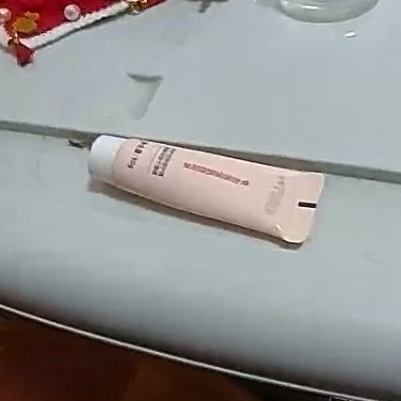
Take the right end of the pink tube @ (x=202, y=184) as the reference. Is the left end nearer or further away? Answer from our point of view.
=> further away
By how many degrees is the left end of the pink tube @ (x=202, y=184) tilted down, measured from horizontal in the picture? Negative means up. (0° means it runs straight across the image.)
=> -15
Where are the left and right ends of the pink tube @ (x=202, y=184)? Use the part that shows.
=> (x=87, y=154) and (x=316, y=215)
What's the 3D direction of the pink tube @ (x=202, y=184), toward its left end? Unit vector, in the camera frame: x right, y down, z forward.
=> (-0.94, -0.25, 0.22)
